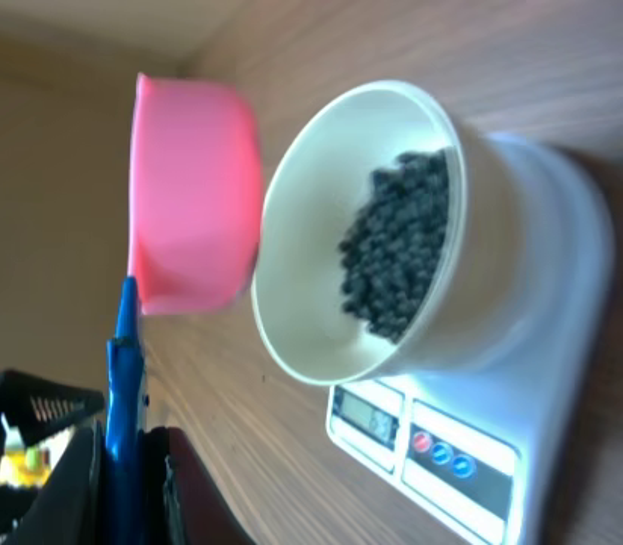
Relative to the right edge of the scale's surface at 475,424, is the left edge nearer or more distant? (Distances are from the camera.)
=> More distant
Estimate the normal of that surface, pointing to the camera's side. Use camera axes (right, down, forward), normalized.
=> (-0.83, -0.08, -0.55)
